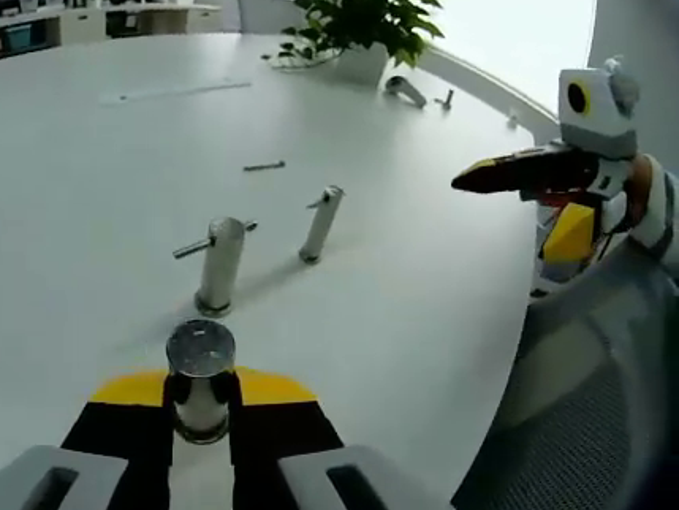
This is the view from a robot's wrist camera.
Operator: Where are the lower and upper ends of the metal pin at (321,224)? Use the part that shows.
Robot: (306,262) and (335,185)
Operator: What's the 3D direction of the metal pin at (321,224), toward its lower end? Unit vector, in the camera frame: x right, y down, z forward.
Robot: [-0.33, 0.70, 0.63]
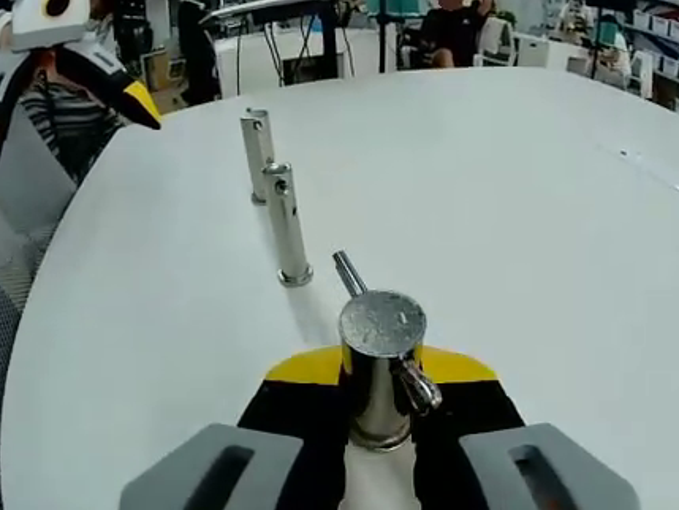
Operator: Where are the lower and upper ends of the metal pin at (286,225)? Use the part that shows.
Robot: (297,286) and (276,163)
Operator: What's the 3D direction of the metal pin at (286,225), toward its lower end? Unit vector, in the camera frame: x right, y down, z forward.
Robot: [0.05, 0.74, 0.67]
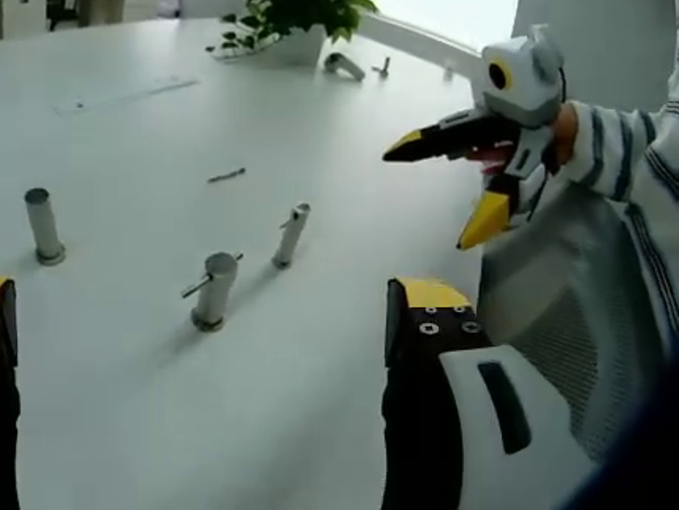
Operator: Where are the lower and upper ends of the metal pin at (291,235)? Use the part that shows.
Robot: (279,268) and (303,202)
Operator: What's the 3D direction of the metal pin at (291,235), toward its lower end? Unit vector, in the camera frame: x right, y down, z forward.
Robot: [-0.34, 0.67, 0.66]
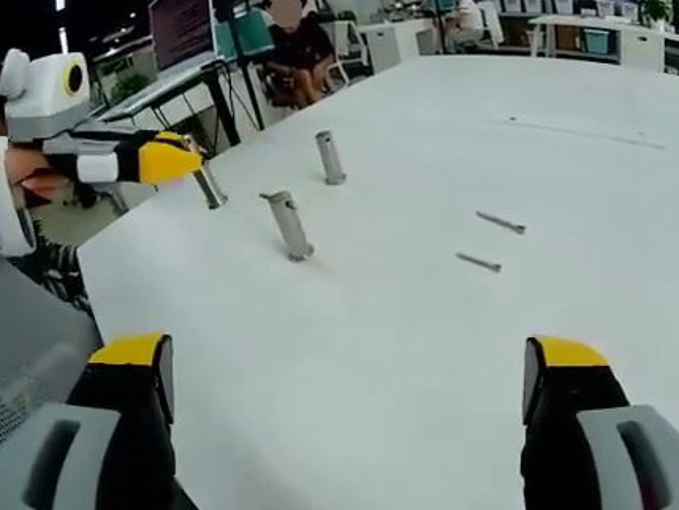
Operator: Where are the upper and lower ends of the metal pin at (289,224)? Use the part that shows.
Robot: (276,188) and (303,260)
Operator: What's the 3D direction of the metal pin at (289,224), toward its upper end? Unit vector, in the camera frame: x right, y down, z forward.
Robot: [-0.22, -0.75, -0.62]
